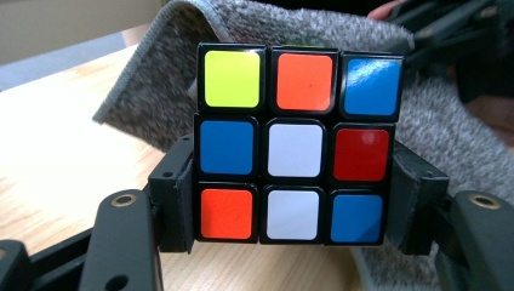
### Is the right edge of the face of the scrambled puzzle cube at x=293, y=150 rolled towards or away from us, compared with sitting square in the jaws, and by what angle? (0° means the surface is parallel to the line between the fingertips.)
towards by 1 deg

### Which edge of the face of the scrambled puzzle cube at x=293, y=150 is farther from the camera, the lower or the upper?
lower

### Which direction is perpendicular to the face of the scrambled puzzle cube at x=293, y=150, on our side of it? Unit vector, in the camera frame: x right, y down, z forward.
(-0.02, 0.12, -0.99)

